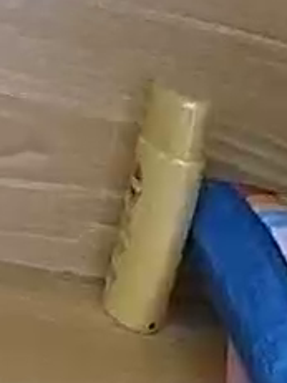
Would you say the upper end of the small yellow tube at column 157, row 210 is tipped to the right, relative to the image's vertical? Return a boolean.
True
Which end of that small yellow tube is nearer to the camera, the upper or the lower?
Upper
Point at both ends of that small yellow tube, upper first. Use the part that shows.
column 181, row 88 and column 129, row 330
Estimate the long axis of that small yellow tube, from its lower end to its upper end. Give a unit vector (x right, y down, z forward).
x=0.21, y=-0.94, z=-0.27
